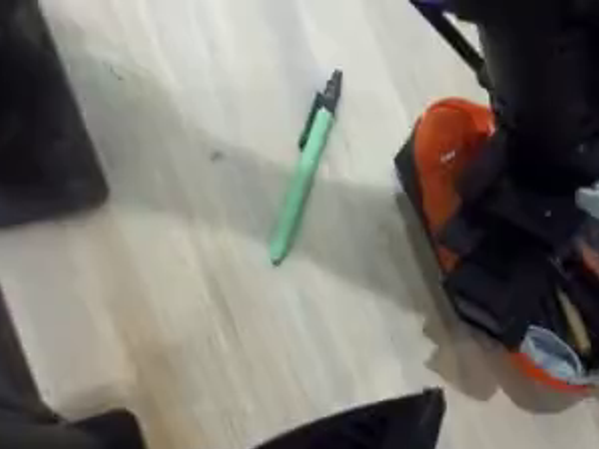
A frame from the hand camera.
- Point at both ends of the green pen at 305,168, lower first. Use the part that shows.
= 275,265 and 336,69
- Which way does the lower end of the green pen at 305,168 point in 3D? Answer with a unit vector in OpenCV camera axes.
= (-0.28, 0.90, -0.33)
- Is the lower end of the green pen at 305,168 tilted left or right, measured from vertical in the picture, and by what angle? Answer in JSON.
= {"direction": "left", "degrees": 17}
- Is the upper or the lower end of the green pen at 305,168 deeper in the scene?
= the upper end
